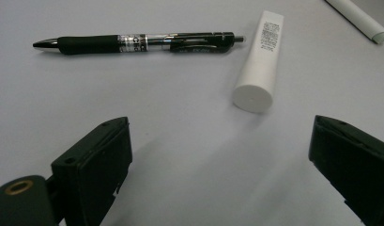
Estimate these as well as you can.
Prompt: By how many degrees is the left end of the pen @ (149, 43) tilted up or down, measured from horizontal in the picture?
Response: Down by 1°.

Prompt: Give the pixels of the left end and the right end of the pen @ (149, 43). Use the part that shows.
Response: (33, 45) and (244, 42)

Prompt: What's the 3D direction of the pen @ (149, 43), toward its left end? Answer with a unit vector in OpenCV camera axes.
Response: (-0.98, 0.08, -0.16)

